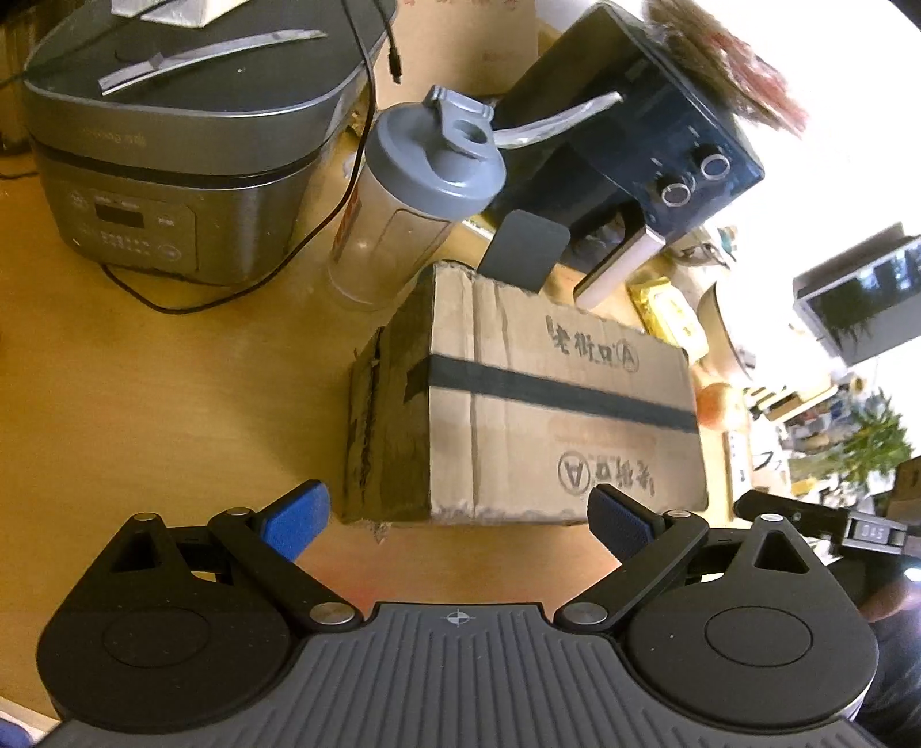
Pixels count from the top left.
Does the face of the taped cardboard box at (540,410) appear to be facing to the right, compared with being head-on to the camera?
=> yes
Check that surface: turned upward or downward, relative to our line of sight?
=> up
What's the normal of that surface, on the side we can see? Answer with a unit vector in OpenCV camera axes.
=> (0.46, -0.36, -0.81)
